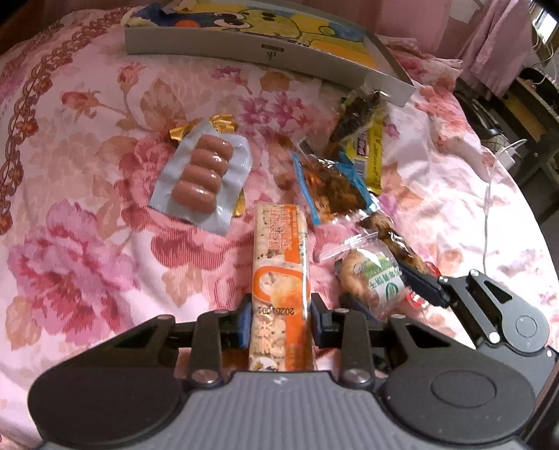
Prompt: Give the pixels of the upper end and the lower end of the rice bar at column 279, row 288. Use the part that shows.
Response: column 279, row 204 and column 279, row 371

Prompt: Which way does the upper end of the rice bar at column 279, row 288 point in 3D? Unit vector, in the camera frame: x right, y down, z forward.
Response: x=0.00, y=-0.76, z=0.65

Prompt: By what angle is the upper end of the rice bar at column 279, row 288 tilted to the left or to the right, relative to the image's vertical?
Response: 0 deg.

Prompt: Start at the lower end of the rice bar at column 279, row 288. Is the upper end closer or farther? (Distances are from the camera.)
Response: Farther.

